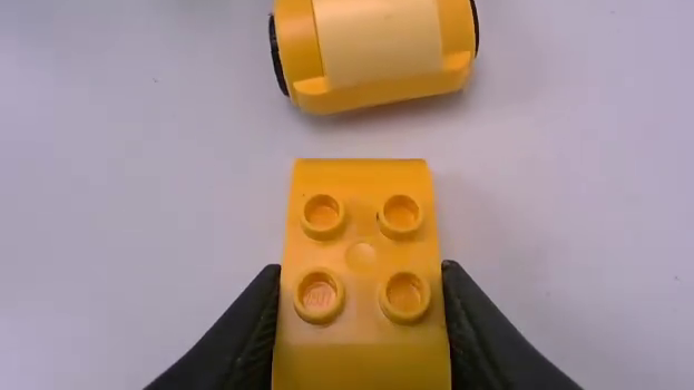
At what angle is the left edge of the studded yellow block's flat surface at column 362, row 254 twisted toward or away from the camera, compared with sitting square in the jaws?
0 degrees.
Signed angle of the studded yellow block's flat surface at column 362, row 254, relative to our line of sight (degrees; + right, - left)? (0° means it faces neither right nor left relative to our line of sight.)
0
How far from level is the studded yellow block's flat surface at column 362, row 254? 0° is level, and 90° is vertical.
6 degrees.
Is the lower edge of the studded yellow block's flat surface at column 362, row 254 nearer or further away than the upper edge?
Nearer.
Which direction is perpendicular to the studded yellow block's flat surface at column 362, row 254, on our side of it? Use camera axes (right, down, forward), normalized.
[-0.03, -0.47, -0.88]
